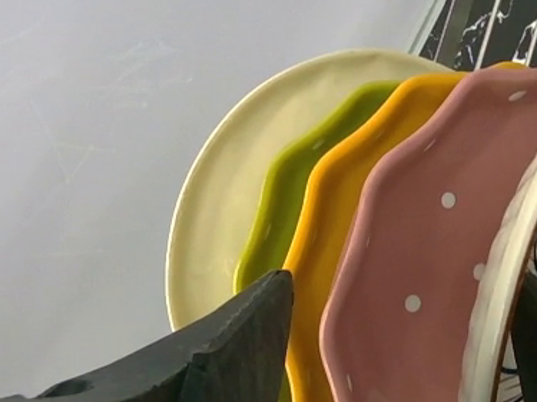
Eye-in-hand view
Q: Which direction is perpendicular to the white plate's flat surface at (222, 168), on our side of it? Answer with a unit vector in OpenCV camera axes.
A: [0.20, 0.01, -0.98]
